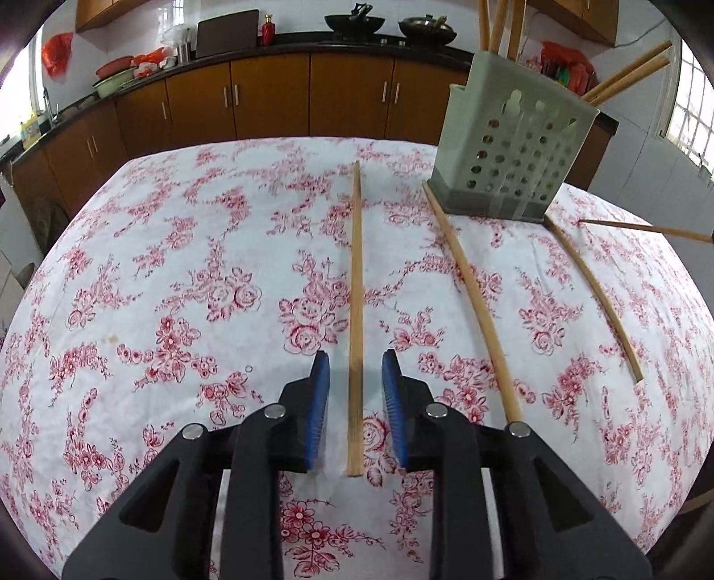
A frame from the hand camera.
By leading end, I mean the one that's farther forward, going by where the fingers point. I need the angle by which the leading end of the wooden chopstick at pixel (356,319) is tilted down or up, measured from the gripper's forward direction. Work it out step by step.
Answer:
Ends: upper (356,161); lower (356,476)
Axis, lower to upper (right, down, forward): x=0.00, y=-0.78, z=0.62
Fingers: x=-0.01, y=-0.26, z=0.96
Result: up by 36 degrees
